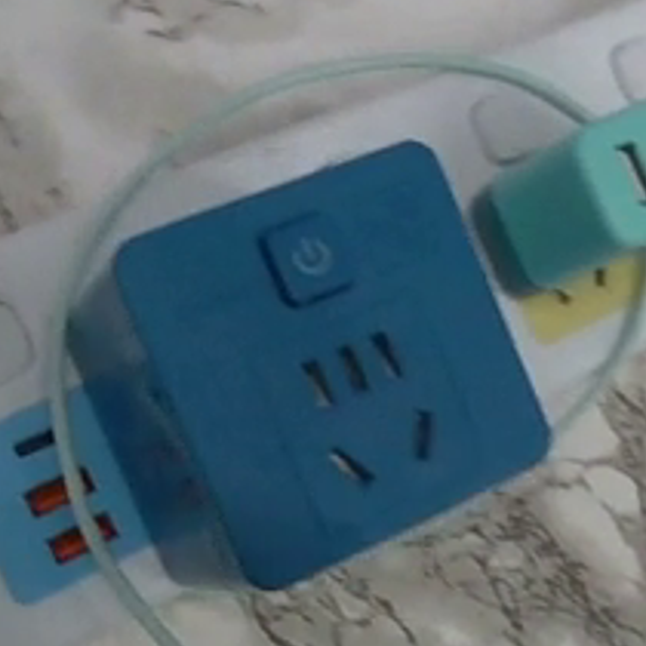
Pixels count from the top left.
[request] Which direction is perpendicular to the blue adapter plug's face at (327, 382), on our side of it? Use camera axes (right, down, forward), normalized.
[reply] x=0.33, y=-0.19, z=-0.92
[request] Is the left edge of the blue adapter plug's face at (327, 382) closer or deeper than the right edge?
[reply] Closer.
